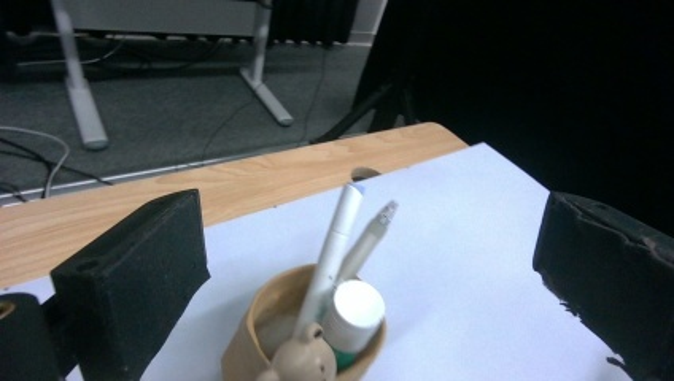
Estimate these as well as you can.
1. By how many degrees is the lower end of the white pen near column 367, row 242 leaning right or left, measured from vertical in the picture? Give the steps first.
Ends: lower column 339, row 282; upper column 395, row 202
Result: left by 35°
